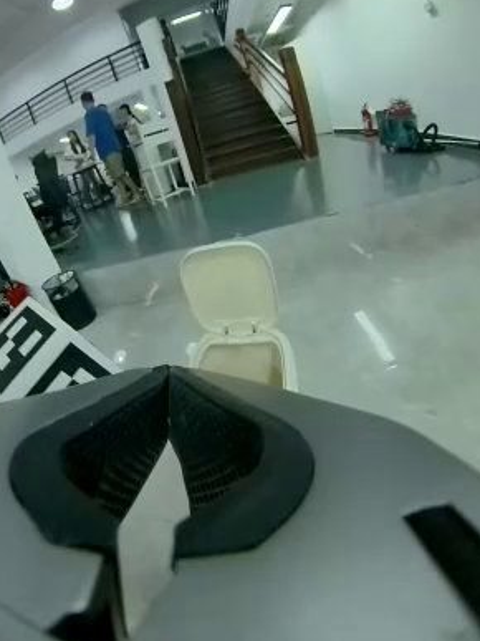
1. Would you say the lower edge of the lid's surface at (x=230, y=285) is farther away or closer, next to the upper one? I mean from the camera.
farther away
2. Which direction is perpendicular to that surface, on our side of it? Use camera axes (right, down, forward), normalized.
x=-0.06, y=0.73, z=-0.68
